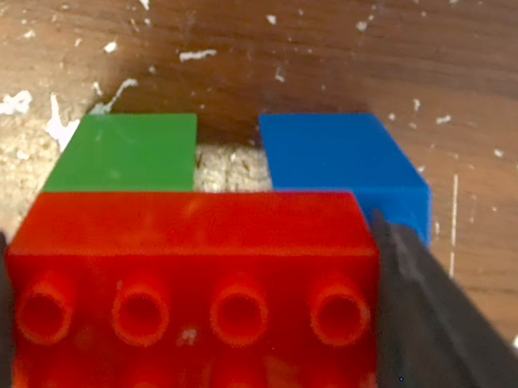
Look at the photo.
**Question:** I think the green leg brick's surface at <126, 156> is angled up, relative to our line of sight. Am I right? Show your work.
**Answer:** Normal (right, down, forward): [0.05, -0.87, -0.50]
Result: Yes.

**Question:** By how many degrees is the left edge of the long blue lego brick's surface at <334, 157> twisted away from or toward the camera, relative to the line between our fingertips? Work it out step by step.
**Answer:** Normal (right, down, forward): [-0.01, -0.87, -0.49]
Line between the fingertips: [0.99, -0.02, 0.14]
Result: Away by 4°.

